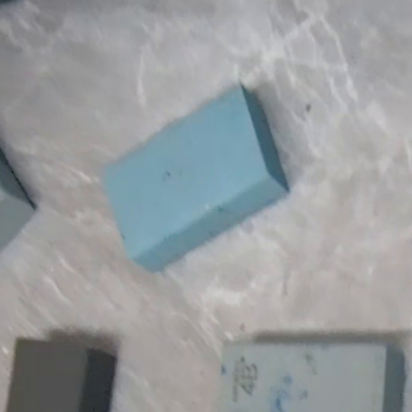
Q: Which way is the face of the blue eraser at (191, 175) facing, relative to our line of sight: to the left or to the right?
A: left
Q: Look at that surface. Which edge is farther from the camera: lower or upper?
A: upper
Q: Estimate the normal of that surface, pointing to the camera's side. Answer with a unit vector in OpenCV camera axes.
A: [-0.60, -0.37, -0.71]
